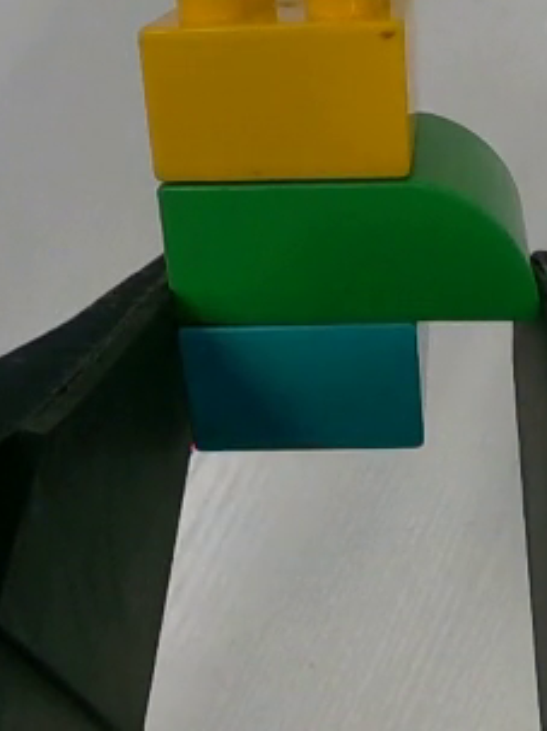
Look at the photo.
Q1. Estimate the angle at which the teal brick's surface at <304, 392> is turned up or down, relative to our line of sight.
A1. Down by 31°

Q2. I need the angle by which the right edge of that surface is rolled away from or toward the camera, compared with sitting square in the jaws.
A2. Toward by 3°

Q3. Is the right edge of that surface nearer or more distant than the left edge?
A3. Nearer

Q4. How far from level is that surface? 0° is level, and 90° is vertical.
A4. 33°

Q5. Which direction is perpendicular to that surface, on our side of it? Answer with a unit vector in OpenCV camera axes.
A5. (-0.16, 0.48, -0.86)

